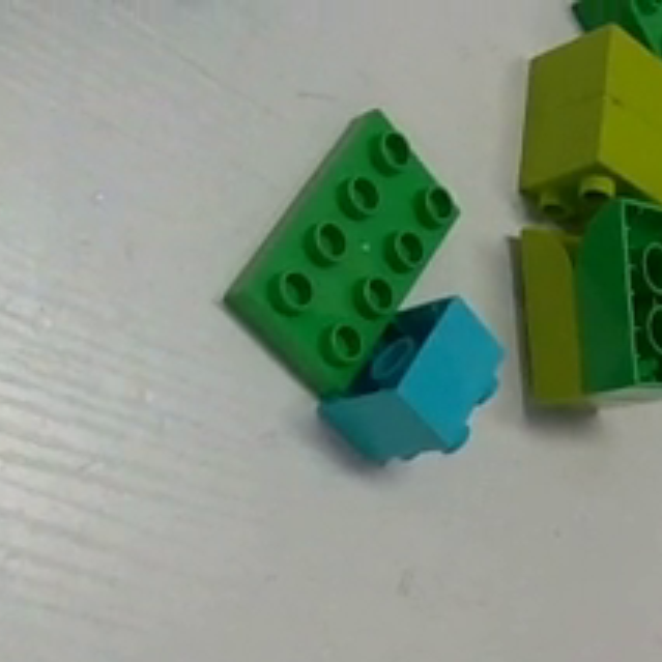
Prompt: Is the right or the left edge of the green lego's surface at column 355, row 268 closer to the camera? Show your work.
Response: Normal (right, down, forward): (0.57, -0.17, -0.80)
Result: Left.

